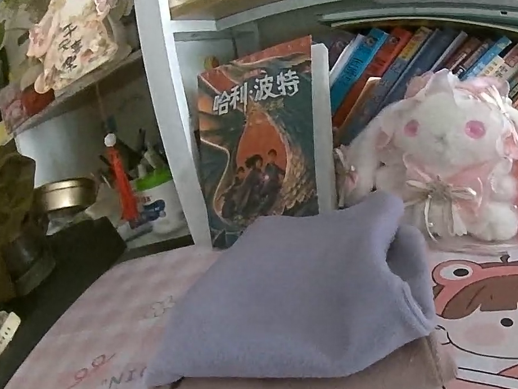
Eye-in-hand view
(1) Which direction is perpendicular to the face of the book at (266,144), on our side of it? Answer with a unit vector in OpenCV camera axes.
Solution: (-0.61, 0.10, -0.78)
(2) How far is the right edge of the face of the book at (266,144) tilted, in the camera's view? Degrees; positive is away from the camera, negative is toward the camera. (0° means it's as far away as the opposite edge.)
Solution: -37
